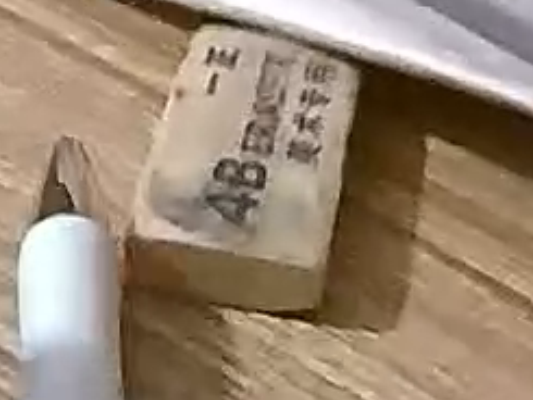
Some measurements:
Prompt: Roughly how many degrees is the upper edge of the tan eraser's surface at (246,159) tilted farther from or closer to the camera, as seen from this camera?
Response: Farther from the camera by 40°.

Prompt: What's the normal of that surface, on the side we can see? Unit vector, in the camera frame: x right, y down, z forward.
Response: [0.06, -0.61, -0.79]

